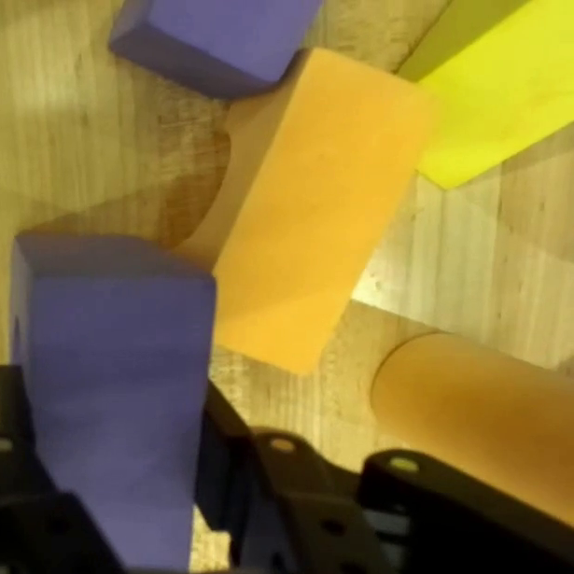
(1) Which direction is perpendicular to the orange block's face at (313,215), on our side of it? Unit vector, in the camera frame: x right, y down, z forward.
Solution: (0.44, 0.23, -0.87)
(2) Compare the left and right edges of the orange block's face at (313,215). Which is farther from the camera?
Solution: right
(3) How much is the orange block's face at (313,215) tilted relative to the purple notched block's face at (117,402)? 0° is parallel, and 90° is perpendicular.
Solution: 3°
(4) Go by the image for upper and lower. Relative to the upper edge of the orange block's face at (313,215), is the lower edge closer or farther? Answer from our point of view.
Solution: farther
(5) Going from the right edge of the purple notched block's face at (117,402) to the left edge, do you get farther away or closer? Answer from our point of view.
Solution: closer
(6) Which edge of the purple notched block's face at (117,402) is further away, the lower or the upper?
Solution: lower
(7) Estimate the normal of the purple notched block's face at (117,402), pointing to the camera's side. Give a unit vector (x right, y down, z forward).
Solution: (0.46, 0.18, -0.87)
